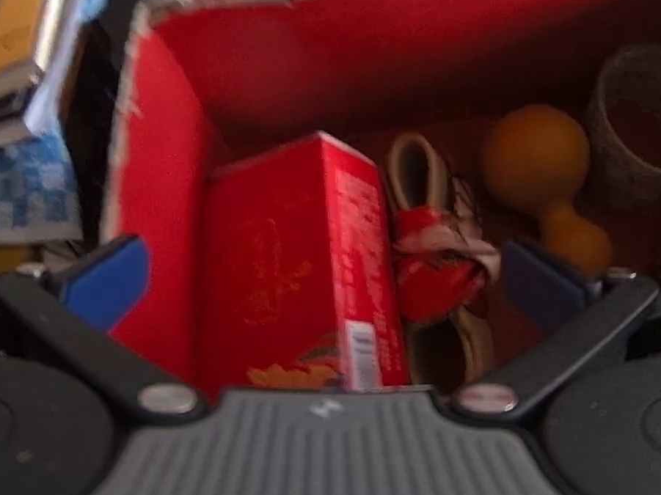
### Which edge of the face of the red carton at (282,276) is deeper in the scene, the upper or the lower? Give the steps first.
Normal (right, down, forward): [-0.58, -0.21, -0.79]
Result: The upper edge.

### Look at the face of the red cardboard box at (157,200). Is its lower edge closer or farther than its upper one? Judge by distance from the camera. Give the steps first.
Normal (right, down, forward): [0.99, -0.10, -0.10]
Result: Closer.

